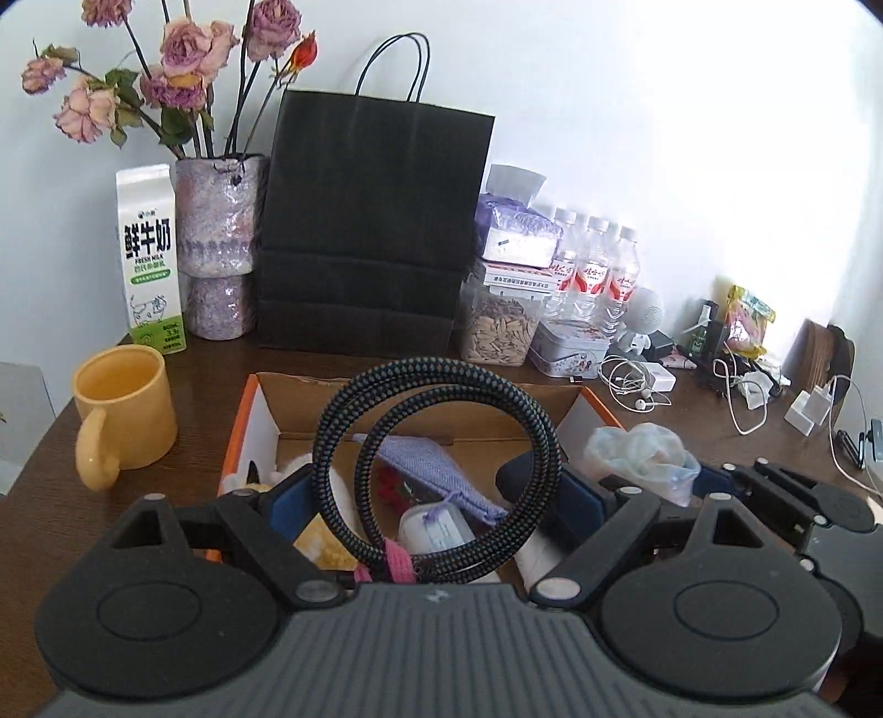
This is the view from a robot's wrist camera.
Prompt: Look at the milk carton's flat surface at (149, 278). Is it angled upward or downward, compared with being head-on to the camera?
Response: Down.

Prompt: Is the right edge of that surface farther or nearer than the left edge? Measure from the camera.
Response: Farther.

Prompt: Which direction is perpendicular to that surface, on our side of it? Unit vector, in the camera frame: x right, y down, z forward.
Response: (0.73, 0.42, -0.54)

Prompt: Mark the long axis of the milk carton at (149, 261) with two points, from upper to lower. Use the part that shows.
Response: (148, 166) and (160, 357)

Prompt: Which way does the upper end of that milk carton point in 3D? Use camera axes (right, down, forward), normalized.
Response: (0.15, -0.89, -0.44)

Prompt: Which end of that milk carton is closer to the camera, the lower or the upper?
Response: Upper.

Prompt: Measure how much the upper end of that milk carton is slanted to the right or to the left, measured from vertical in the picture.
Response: 4° left.

